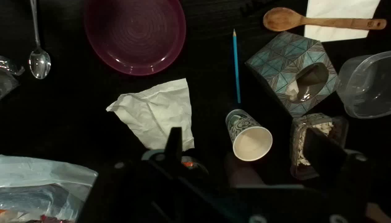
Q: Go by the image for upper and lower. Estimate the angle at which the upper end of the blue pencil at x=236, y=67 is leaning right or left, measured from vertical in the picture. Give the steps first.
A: Ends: upper x=233, y=28; lower x=239, y=103
Result: left by 4°
